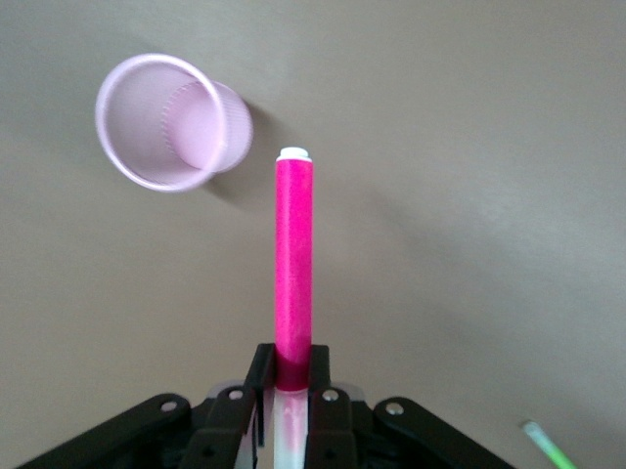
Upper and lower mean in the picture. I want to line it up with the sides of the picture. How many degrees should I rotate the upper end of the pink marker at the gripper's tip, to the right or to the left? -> Turn it 1° left
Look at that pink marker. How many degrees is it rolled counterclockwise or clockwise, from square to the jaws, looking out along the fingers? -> 2° CW
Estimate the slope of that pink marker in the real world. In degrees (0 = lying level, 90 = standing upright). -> 16°
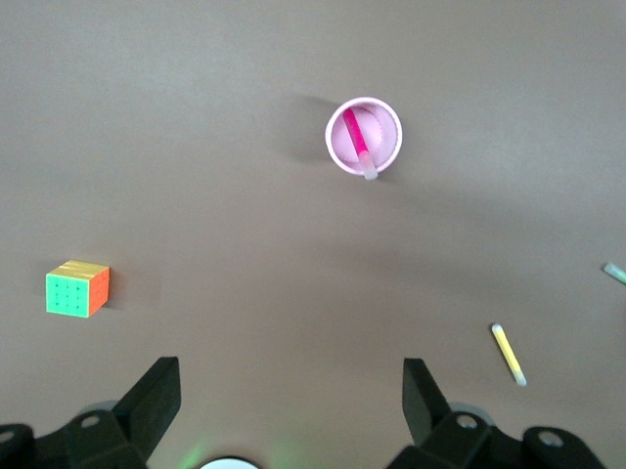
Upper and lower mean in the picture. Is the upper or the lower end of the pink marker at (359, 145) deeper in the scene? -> Upper
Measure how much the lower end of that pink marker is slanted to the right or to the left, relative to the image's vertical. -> 21° right
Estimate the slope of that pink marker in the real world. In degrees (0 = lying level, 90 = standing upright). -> 47°
